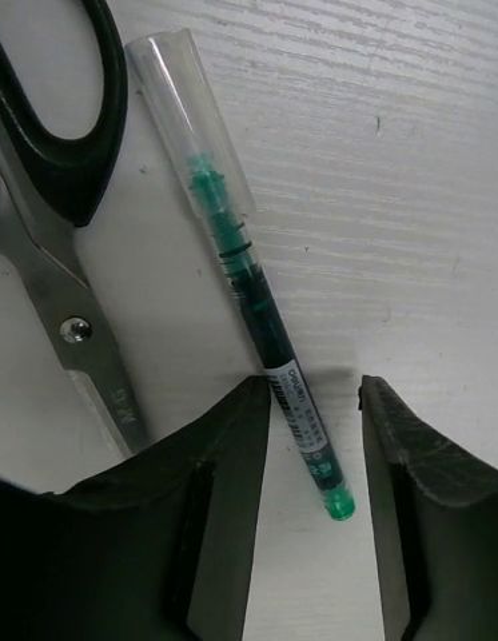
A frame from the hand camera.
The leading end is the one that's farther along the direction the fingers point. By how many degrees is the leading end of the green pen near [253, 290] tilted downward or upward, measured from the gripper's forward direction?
up by 61 degrees
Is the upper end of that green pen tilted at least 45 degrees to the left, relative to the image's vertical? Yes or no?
no
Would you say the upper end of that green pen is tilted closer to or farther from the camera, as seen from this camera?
closer
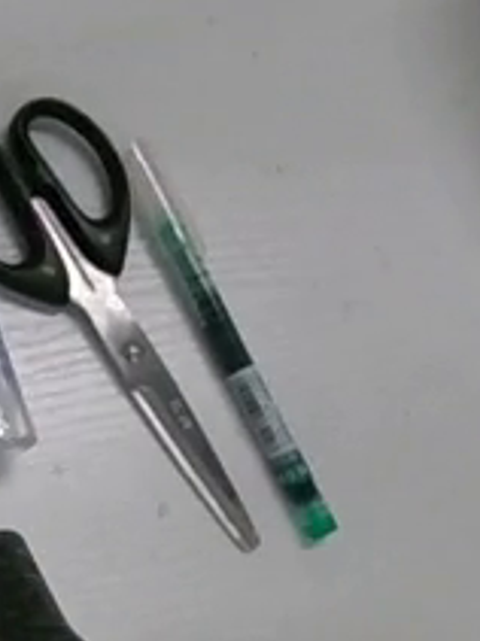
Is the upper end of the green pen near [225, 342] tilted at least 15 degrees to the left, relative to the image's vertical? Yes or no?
yes
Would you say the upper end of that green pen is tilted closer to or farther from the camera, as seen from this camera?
farther
